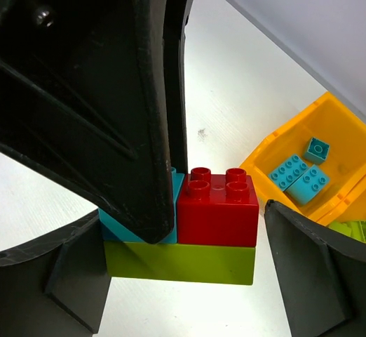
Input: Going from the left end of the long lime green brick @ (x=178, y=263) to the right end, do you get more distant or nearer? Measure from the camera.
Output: Nearer
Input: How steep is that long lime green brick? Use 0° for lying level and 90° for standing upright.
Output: 11 deg
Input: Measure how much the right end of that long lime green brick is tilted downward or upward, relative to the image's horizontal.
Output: Down by 2 deg
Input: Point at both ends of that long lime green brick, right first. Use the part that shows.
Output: (x=255, y=266) and (x=101, y=260)
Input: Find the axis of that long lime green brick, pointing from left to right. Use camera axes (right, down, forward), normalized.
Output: [0.99, 0.00, -0.14]
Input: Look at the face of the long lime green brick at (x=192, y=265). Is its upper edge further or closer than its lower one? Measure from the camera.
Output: Closer
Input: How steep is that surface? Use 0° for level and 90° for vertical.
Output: 44 deg
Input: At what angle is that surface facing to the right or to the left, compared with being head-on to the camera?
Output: Left by 6 deg
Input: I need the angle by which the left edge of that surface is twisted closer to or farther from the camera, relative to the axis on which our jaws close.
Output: Farther by 4 deg
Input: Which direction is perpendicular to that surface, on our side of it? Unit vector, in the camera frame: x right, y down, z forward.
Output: [-0.12, 0.31, -0.94]
